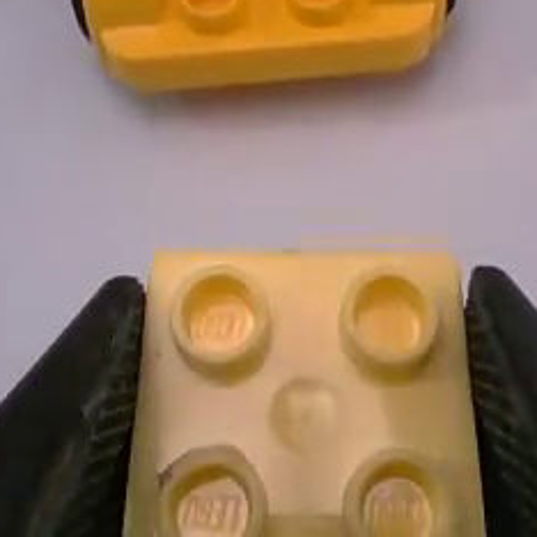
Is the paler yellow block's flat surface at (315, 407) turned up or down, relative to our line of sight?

up

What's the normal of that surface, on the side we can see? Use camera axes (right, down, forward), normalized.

[-0.02, -0.32, -0.95]

